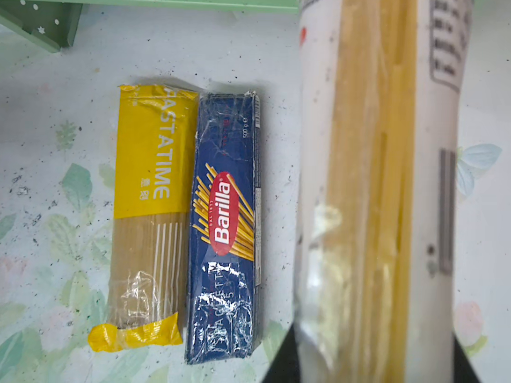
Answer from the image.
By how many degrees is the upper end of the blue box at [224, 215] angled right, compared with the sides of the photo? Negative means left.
3

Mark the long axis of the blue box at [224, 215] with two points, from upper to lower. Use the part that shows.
[230, 91] and [218, 363]

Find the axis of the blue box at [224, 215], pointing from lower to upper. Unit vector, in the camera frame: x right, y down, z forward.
x=-0.01, y=-1.00, z=0.03

